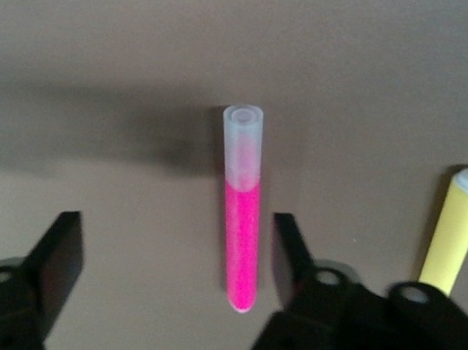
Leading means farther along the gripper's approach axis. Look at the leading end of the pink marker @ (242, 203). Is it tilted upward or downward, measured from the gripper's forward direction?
Down
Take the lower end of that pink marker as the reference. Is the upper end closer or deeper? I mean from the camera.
Closer
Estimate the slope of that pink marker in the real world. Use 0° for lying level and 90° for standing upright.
2°
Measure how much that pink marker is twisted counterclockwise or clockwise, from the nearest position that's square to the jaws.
1° CCW
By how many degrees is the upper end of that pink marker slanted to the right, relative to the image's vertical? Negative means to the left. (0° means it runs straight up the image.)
0
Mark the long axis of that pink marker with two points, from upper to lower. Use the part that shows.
(242, 105) and (241, 312)
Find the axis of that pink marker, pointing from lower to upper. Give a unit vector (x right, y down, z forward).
x=0.00, y=-0.73, z=-0.68
